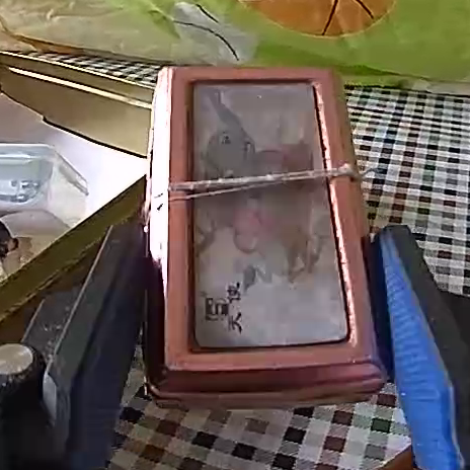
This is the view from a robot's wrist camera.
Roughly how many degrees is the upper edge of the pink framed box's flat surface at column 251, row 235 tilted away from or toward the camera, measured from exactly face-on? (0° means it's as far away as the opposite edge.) Away by 26°
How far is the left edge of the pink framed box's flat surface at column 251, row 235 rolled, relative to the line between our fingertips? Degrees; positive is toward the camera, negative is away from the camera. 1
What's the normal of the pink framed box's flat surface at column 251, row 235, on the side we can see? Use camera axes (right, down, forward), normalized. (-0.01, -0.44, -0.90)
